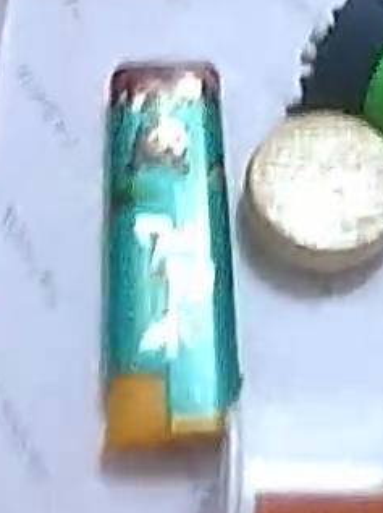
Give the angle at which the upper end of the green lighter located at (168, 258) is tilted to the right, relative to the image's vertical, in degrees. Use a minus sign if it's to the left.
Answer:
-4
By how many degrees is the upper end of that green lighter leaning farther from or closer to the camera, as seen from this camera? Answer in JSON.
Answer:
{"direction": "farther", "degrees": 26}
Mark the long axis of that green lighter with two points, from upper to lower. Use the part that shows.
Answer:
(154, 62) and (182, 453)
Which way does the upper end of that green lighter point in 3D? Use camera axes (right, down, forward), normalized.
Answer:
x=-0.07, y=-0.90, z=0.42
